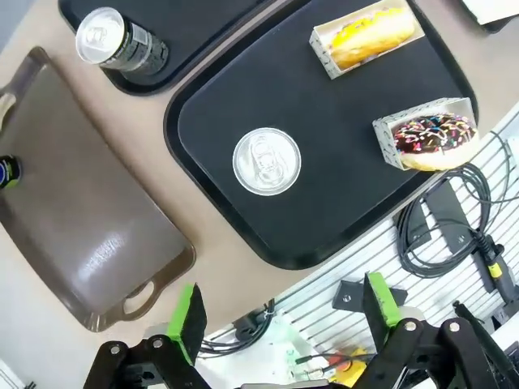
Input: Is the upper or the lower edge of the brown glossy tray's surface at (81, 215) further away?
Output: lower
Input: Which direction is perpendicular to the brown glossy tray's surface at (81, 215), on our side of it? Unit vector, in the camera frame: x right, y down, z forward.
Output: (-0.07, 0.27, -0.96)
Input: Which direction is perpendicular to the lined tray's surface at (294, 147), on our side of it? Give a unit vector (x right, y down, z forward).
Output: (-0.07, 0.27, -0.96)
